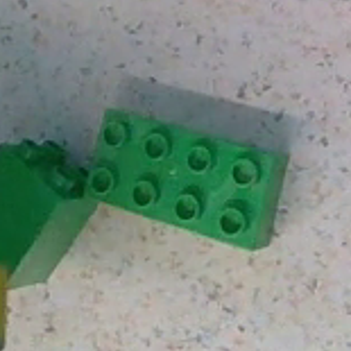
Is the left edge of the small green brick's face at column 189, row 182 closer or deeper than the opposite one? deeper
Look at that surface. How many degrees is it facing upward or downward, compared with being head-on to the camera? 2° down
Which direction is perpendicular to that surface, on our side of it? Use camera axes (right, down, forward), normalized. x=-0.37, y=0.02, z=-0.93
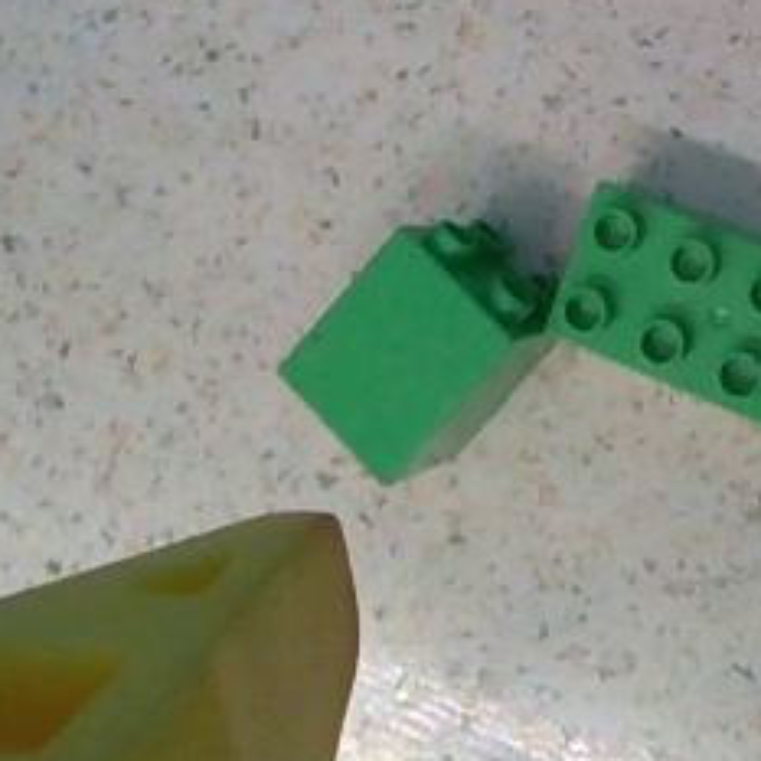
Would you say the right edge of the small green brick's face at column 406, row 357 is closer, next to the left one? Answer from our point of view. yes
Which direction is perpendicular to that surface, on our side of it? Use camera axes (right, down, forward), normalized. x=-0.46, y=0.10, z=-0.88
